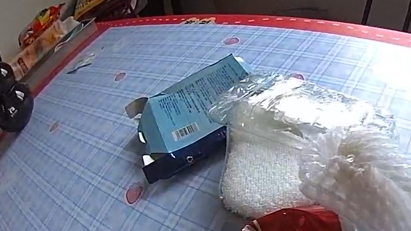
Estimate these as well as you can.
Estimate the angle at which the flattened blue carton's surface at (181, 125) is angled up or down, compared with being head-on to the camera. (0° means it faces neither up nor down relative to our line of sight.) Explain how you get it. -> Normal (right, down, forward): (-0.22, -0.68, -0.70)
Result: Up by 43 deg
